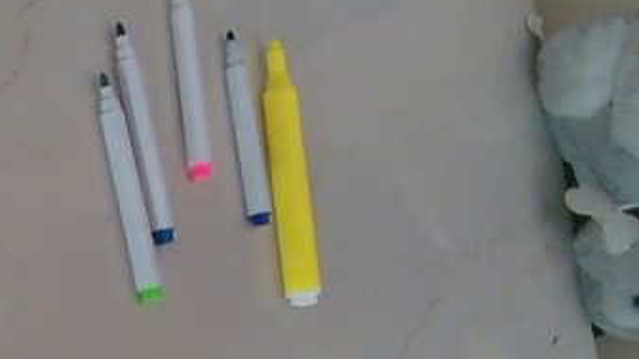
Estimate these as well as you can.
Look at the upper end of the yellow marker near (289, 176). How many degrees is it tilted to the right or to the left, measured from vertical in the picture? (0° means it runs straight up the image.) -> 7 degrees left
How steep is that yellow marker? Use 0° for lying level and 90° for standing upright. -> 0 degrees
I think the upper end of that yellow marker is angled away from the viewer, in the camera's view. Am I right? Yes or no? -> yes
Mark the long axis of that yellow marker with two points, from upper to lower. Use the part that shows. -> (273, 41) and (304, 305)
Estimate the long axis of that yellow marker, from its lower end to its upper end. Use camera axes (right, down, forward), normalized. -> x=-0.13, y=-0.97, z=0.20
